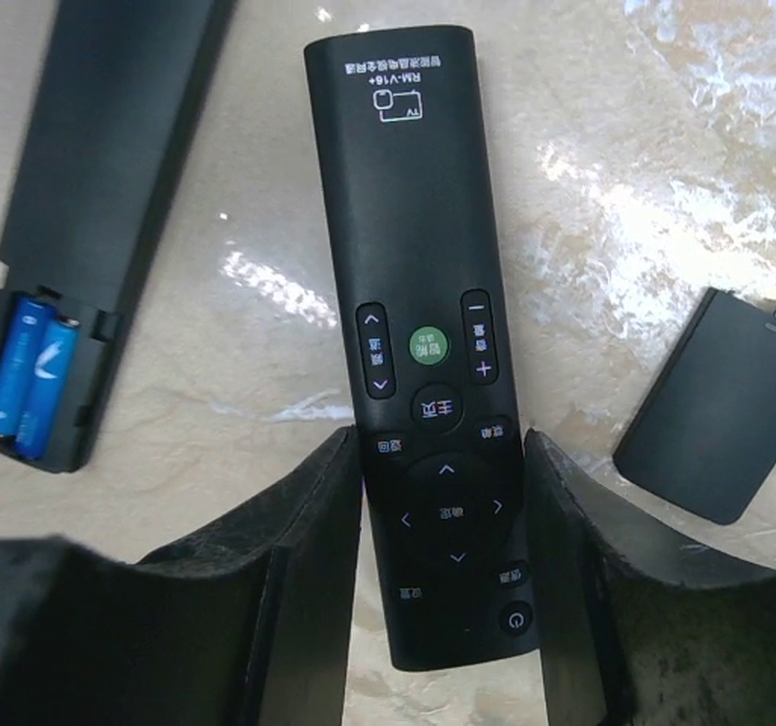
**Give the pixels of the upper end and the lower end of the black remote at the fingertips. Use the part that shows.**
391,30 and 470,664

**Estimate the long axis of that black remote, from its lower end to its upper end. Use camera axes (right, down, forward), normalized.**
x=-0.13, y=-0.99, z=-0.05

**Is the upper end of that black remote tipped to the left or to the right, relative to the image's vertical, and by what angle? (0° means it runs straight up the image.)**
left by 7 deg

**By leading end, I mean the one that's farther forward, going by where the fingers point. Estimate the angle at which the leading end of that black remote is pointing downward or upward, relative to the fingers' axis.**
up by 45 deg

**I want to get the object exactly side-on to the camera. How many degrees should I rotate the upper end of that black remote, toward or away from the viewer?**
turn it away from the viewer by 3 deg

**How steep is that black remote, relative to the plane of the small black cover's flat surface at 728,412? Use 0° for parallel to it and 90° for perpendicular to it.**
5 deg

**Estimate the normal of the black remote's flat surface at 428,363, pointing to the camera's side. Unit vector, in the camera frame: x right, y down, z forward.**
x=-0.05, y=0.06, z=-1.00

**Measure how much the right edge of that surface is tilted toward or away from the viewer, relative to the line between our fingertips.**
away by 3 deg

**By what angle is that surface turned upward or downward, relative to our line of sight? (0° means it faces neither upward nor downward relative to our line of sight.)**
down by 4 deg

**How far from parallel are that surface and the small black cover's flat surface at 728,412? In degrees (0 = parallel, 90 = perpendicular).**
12 deg

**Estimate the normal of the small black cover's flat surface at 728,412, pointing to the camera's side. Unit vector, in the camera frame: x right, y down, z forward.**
x=-0.23, y=0.18, z=-0.96

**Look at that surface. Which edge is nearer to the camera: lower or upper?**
upper

